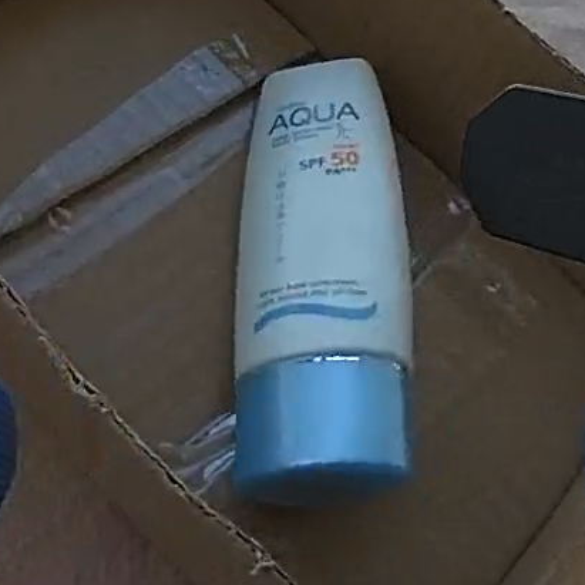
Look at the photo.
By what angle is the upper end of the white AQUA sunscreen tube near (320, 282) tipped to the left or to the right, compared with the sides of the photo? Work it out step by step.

Ends: upper (318, 59); lower (321, 504)
Result: 0 degrees

